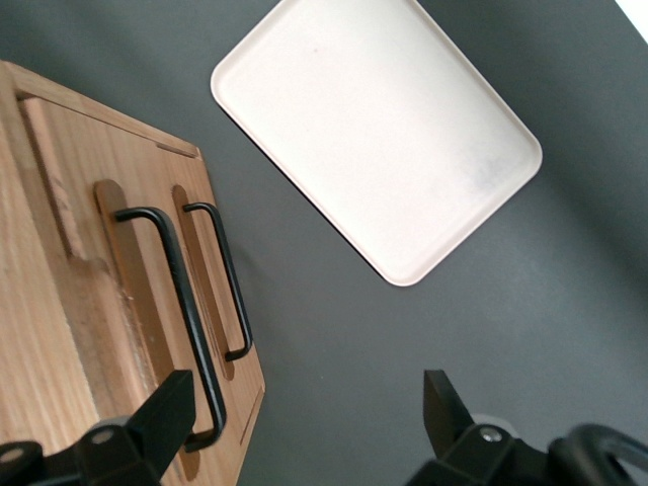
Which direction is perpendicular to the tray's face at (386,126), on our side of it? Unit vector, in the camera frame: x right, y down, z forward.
(-0.01, 0.12, -0.99)
